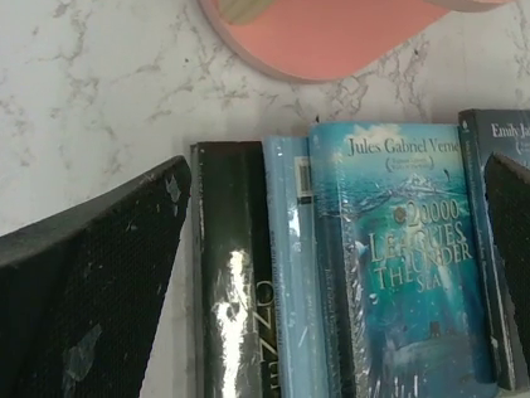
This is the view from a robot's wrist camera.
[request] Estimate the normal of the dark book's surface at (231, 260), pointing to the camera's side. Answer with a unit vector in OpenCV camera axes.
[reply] [0.33, -0.04, -0.94]
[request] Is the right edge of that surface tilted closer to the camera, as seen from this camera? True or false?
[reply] False.
